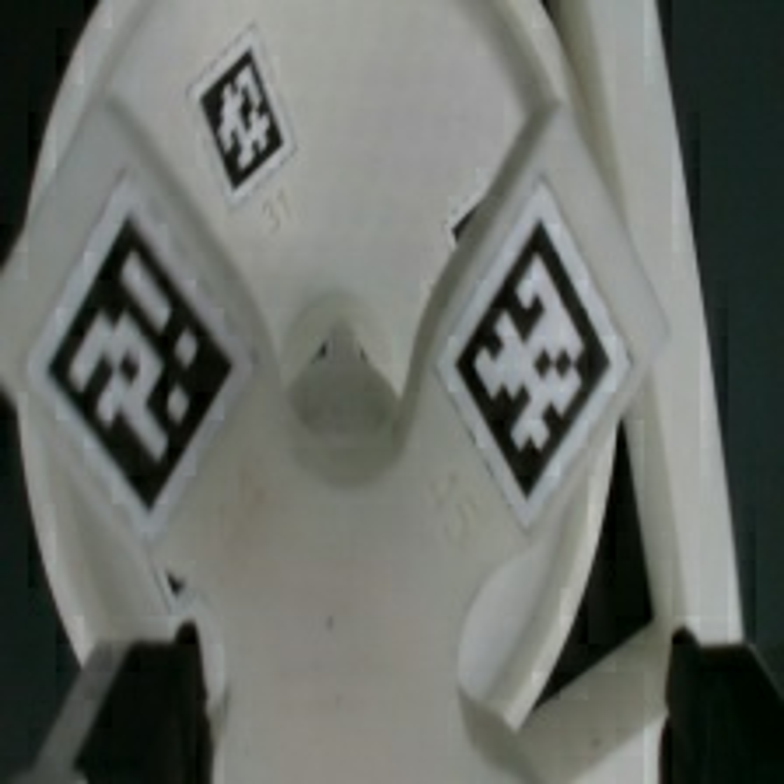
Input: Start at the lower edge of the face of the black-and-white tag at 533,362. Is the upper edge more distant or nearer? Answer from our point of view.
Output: nearer
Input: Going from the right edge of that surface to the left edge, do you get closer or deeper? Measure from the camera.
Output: closer
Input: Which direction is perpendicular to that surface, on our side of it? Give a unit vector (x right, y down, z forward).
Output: [0.10, 0.23, -0.97]
